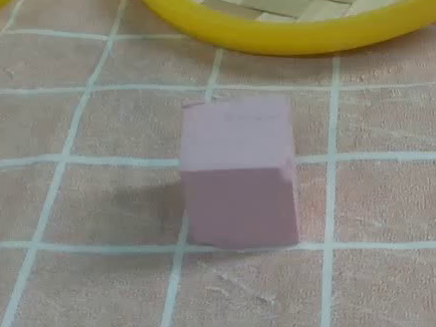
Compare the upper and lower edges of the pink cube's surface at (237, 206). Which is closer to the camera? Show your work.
Normal (right, down, forward): (-0.09, 0.67, -0.73)
Result: upper
